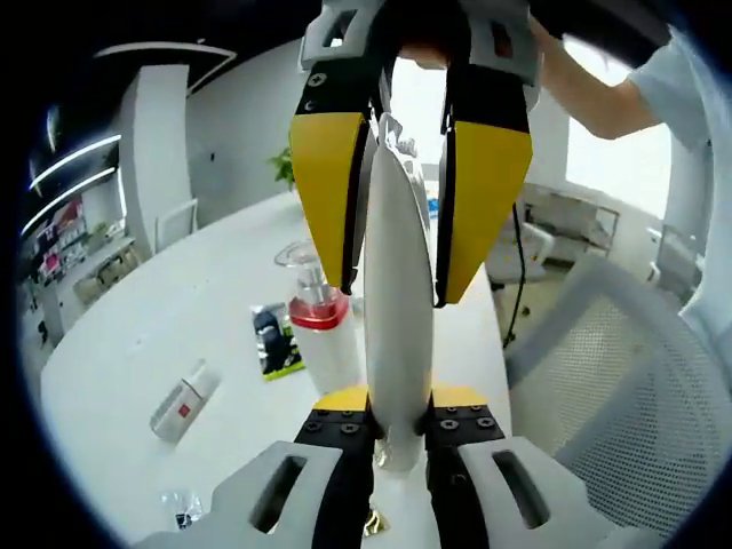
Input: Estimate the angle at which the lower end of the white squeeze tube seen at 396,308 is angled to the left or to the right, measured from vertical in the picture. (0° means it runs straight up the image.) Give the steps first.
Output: Ends: lower 400,472; upper 390,142
Result: 2 deg right.
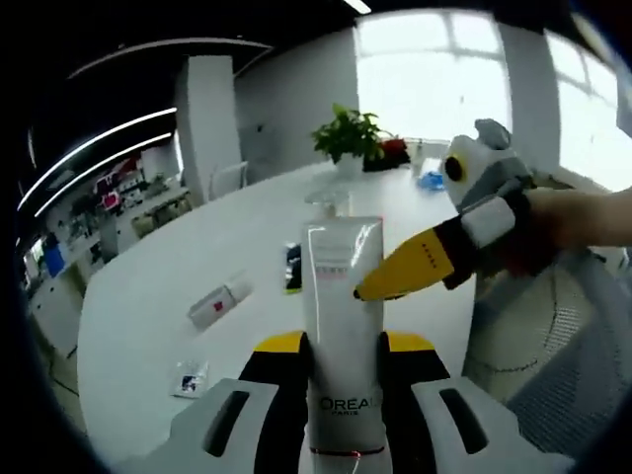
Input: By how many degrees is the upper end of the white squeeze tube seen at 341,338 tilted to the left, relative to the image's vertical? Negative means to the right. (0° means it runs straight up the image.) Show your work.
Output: Ends: upper 334,217; lower 348,455
Result: 3
